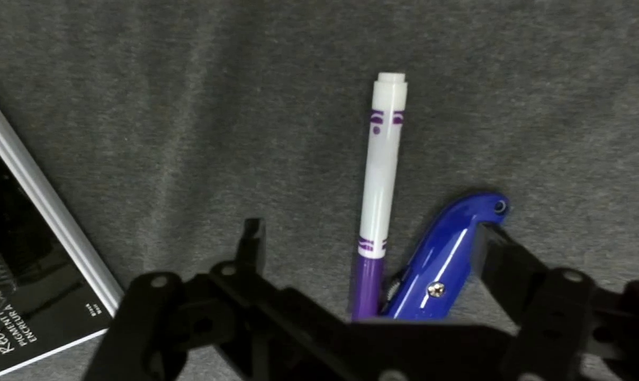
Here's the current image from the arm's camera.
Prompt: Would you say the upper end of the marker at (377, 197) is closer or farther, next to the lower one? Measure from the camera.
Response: closer

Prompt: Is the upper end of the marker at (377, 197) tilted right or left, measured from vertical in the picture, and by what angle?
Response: 7° right

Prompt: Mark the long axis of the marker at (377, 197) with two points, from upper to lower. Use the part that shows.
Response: (393, 73) and (361, 321)

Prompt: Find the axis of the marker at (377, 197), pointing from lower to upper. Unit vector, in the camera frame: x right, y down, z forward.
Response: (0.08, -0.95, -0.29)

